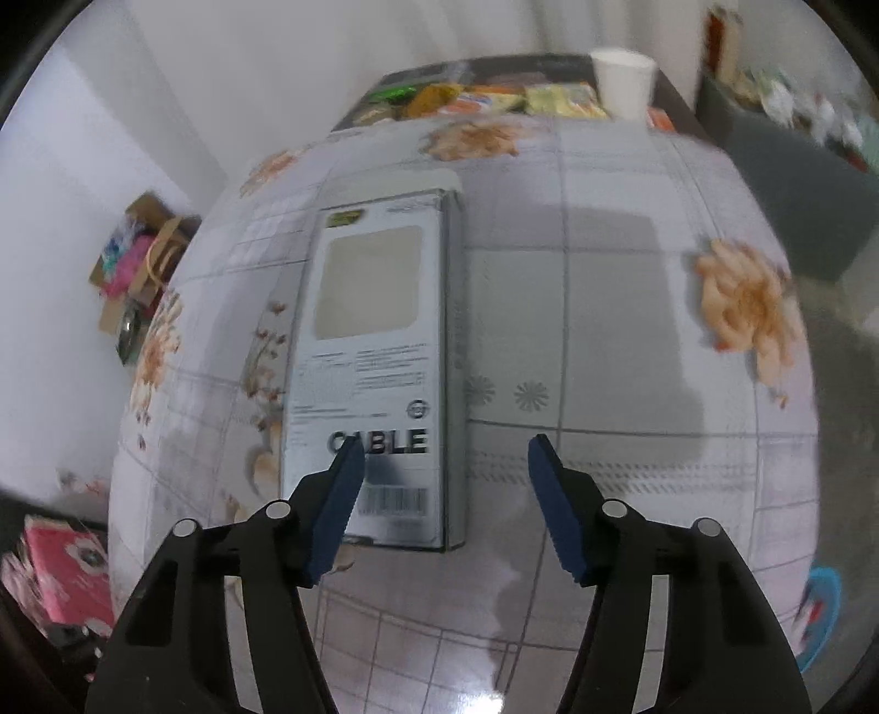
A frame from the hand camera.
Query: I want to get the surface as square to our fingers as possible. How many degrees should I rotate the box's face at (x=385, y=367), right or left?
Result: turn it 17 deg right
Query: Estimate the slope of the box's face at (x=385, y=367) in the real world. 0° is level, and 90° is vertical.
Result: 4 deg
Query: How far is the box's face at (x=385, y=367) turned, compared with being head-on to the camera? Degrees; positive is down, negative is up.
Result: -20
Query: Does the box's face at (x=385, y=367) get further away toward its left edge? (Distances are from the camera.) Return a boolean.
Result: true
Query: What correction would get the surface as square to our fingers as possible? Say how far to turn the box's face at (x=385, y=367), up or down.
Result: turn it 34 deg down
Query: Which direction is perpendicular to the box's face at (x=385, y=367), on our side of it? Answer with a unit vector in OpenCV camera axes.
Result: (-0.25, -0.34, -0.91)
